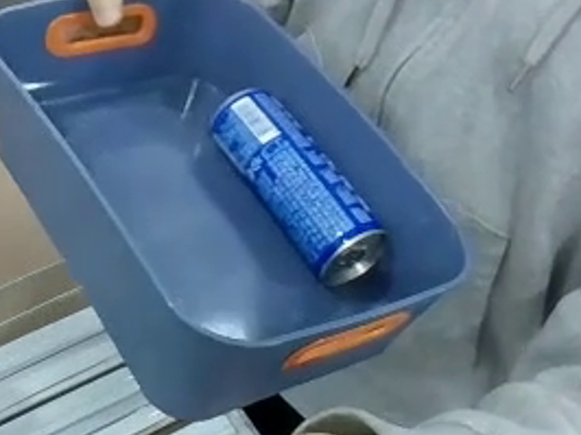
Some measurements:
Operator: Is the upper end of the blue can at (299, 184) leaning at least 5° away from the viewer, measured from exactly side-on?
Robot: Yes
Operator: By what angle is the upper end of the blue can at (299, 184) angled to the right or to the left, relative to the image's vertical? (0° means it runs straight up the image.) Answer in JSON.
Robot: {"direction": "left", "degrees": 38}
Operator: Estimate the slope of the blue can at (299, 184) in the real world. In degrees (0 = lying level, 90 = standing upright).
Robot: 1°
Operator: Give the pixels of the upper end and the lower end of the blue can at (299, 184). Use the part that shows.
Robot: (228, 99) and (366, 273)
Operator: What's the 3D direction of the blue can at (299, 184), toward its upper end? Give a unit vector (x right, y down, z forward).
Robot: (-0.53, -0.72, 0.45)
